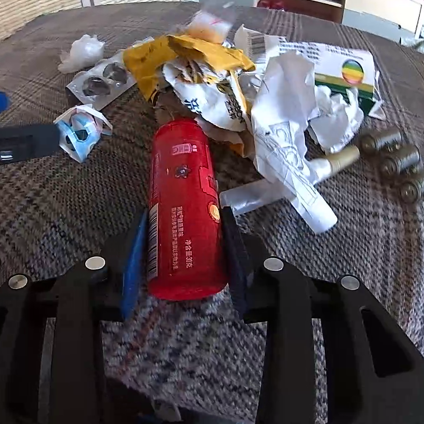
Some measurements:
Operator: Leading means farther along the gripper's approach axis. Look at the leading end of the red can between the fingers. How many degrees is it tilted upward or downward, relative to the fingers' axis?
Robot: Upward by 30 degrees
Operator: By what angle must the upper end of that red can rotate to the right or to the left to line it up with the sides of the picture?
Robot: Turn it to the right by 6 degrees
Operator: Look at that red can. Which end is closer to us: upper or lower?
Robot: The lower end
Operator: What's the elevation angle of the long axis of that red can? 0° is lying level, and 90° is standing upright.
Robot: 0 degrees
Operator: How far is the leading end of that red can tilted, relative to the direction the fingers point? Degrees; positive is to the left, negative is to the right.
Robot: 5
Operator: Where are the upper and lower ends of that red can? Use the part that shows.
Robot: [174, 119] and [193, 299]
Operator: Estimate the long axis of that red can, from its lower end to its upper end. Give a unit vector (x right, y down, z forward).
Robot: x=-0.15, y=-0.85, z=0.51
